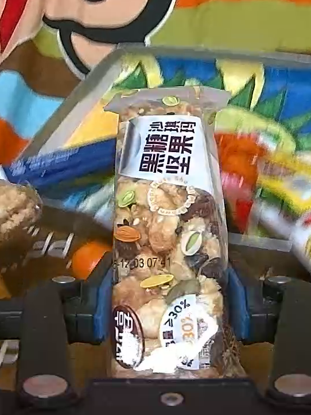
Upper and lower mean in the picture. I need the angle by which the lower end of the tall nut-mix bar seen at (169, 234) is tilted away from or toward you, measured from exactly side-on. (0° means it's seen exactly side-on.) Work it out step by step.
Ends: lower (174, 380); upper (164, 88)
Axis, upper to lower (right, down, forward): (0.01, 0.86, -0.51)
Result: 31° toward me.
